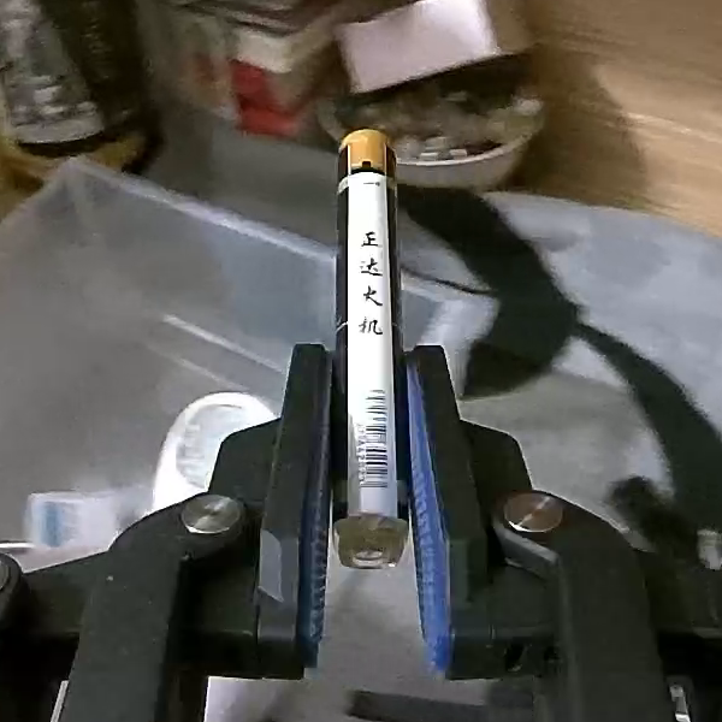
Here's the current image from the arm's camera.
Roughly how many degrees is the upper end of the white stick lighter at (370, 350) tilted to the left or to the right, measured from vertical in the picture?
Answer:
0°
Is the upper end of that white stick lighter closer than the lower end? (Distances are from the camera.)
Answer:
No
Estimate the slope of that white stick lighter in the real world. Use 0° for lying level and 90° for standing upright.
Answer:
17°
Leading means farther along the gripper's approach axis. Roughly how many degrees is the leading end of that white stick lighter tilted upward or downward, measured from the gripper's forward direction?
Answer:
Up by 41°
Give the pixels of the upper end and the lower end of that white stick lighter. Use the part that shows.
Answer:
(369, 130) and (369, 568)
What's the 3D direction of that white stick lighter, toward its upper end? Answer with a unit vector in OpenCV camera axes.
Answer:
[0.00, -0.93, 0.36]
